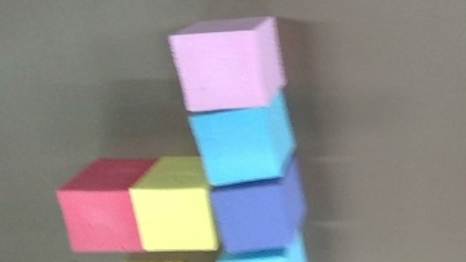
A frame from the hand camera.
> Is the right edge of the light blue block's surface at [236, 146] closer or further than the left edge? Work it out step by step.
Normal (right, down, forward): [-0.27, 0.39, -0.88]
Result: Closer.
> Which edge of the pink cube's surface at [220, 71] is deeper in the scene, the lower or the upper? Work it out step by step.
Normal (right, down, forward): [-0.26, 0.37, -0.89]
Result: Lower.
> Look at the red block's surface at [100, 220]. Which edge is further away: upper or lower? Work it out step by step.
Normal (right, down, forward): [-0.31, 0.37, -0.88]
Result: Lower.
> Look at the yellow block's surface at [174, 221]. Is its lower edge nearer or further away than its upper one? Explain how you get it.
Normal (right, down, forward): [-0.29, 0.38, -0.88]
Result: Further away.
